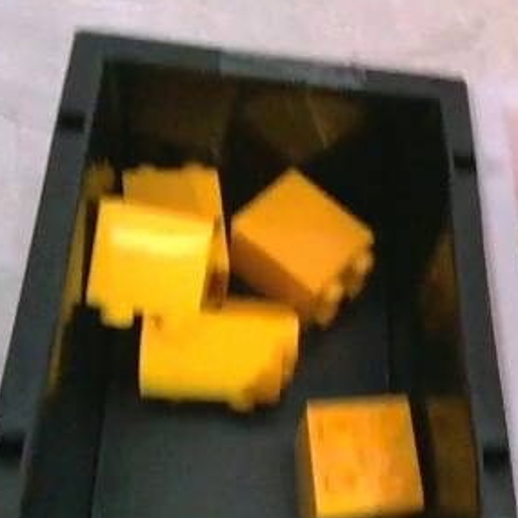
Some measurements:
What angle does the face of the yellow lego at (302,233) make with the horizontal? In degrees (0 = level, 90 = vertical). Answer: 1°
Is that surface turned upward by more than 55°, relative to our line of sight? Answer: no
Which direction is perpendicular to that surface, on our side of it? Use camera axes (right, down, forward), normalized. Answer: (0.05, -0.49, -0.87)
